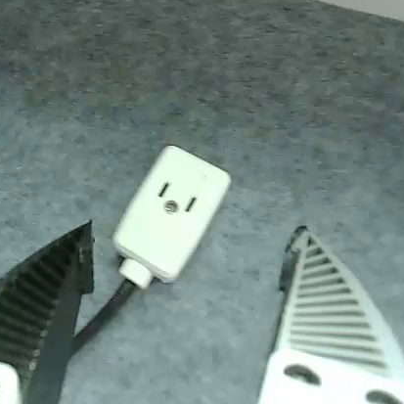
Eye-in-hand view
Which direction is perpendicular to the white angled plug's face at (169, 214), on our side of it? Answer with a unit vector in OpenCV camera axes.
(0.06, -0.26, -0.96)
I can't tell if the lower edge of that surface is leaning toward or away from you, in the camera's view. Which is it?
Toward
